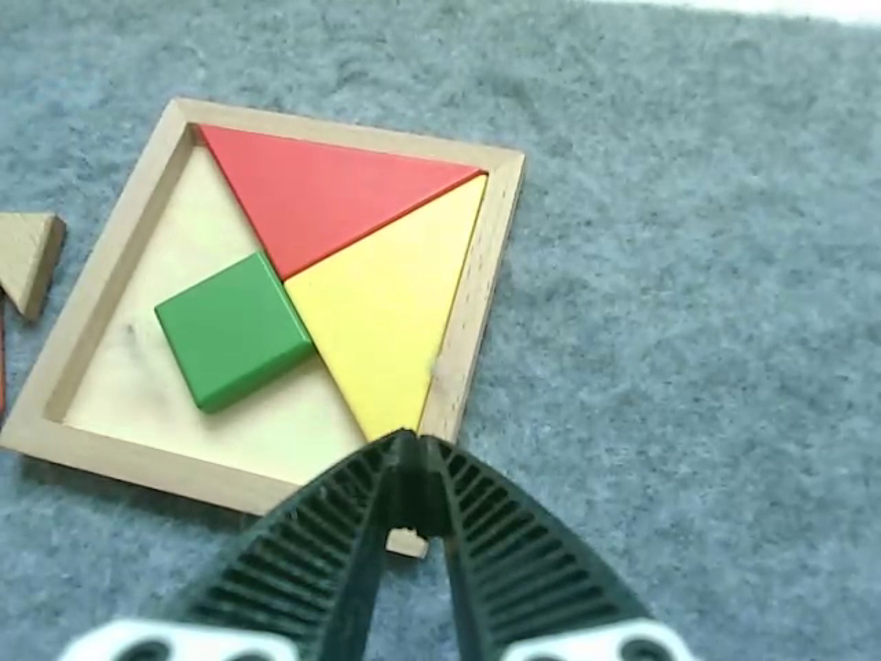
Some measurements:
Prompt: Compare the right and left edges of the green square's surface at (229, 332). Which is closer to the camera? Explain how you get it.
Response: Normal (right, down, forward): x=-0.11, y=-0.37, z=-0.92
Result: The right edge

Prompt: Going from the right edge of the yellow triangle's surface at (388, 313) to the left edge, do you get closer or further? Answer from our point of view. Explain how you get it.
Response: Normal (right, down, forward): x=-0.09, y=-0.37, z=-0.92
Result: Further

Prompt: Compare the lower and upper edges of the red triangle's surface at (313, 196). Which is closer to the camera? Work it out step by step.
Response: Normal (right, down, forward): x=-0.11, y=-0.40, z=-0.91
Result: The lower edge

